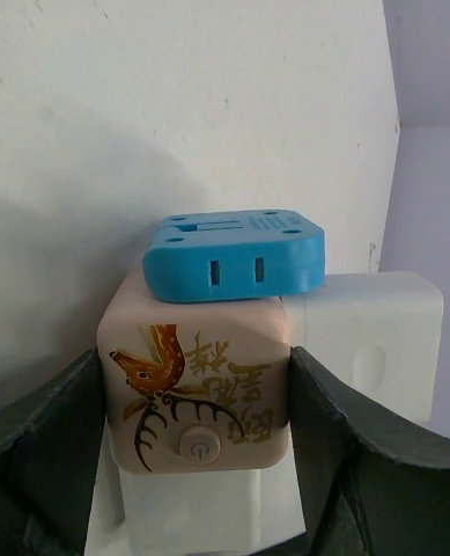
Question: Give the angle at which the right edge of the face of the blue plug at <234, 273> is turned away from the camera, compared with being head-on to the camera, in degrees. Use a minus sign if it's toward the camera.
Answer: 7

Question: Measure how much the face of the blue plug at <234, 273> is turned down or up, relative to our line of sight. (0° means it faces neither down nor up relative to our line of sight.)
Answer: 12° down.

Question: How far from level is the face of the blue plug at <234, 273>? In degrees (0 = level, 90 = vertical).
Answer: 57°.

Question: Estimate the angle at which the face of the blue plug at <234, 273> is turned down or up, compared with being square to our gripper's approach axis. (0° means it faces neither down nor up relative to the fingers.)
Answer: 36° up.

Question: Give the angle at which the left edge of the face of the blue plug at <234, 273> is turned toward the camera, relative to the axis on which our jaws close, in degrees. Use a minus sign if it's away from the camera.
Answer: 5

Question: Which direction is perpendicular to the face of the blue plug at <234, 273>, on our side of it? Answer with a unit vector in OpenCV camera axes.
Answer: (0.10, 0.21, -0.97)

